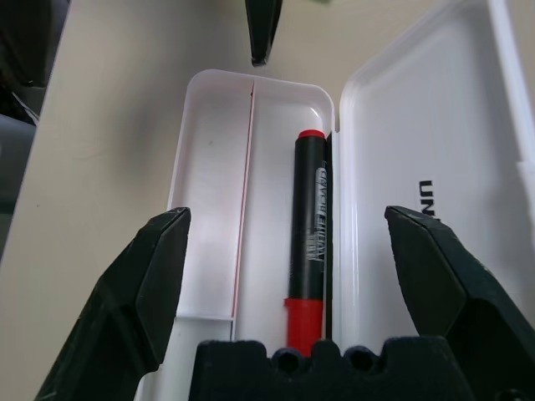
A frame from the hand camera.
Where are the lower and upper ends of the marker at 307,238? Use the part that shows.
303,355 and 310,129
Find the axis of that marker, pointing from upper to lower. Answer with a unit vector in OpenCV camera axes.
(-0.07, 0.95, -0.29)
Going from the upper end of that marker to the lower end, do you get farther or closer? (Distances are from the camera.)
Closer
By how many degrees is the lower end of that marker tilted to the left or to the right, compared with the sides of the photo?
2° to the left
